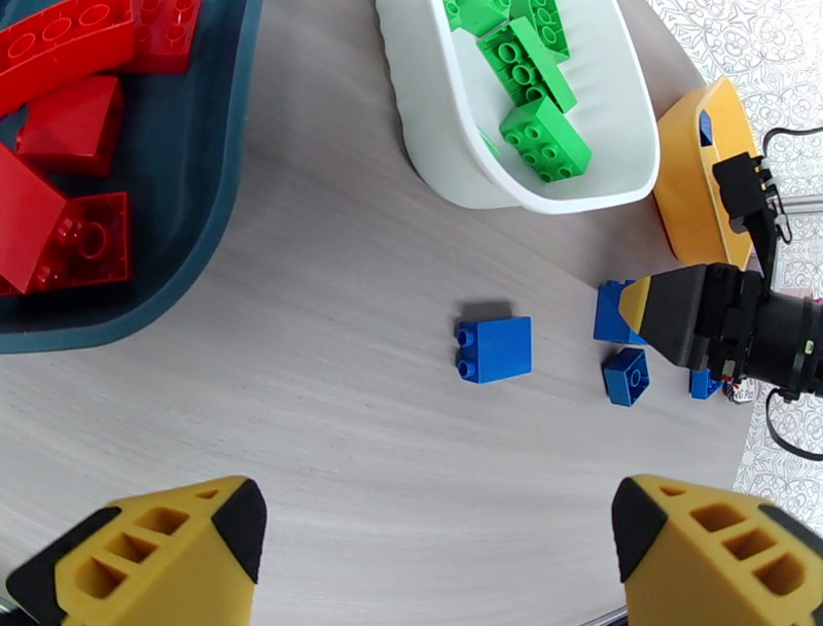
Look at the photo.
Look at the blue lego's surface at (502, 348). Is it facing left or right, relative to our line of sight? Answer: Right.
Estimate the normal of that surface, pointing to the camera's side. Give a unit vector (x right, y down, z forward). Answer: x=0.50, y=0.02, z=-0.87
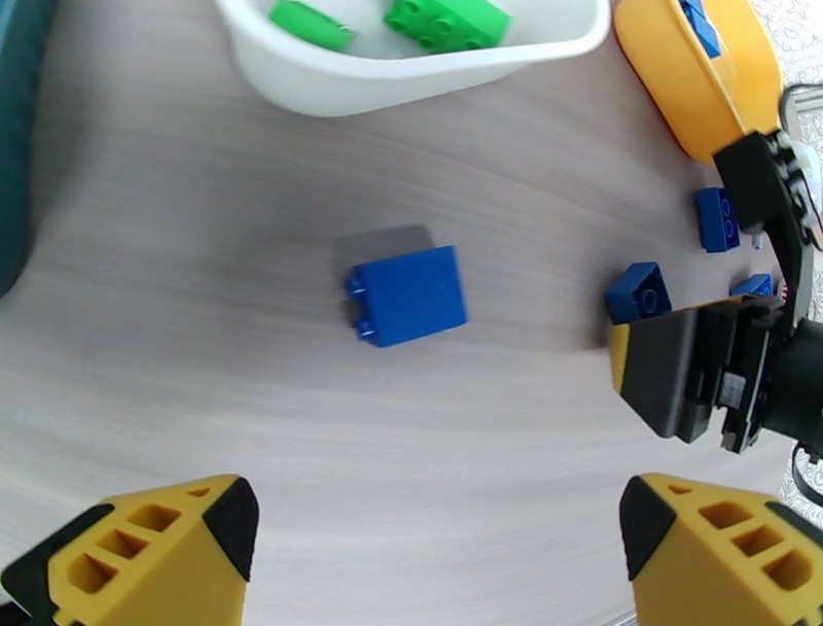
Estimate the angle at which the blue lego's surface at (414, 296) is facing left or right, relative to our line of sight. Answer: Right by 23 degrees.
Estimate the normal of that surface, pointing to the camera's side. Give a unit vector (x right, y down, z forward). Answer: x=0.38, y=0.02, z=-0.92
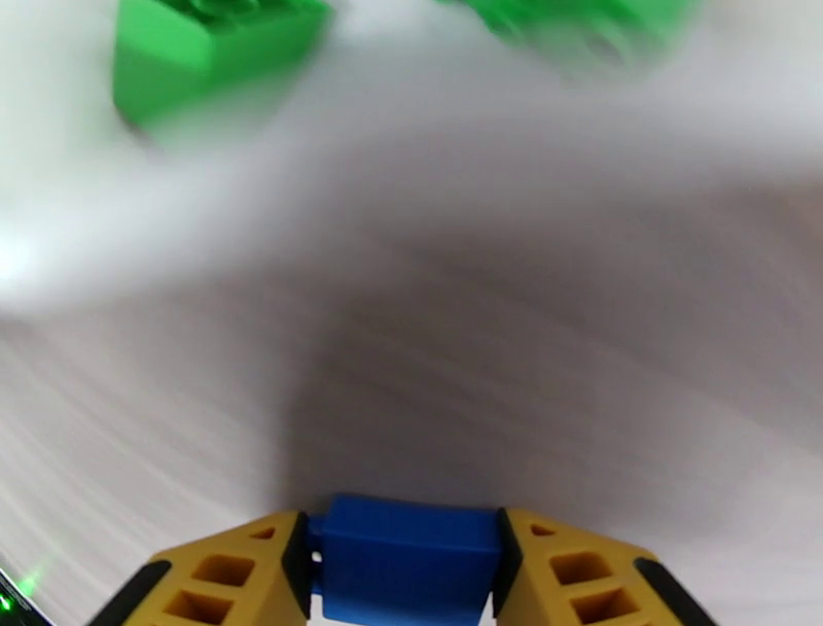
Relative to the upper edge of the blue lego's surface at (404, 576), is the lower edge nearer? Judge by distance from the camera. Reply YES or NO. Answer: NO
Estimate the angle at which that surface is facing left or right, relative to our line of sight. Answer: Left by 7 degrees.
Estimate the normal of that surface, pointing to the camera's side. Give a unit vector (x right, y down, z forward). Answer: x=-0.08, y=0.11, z=-0.99
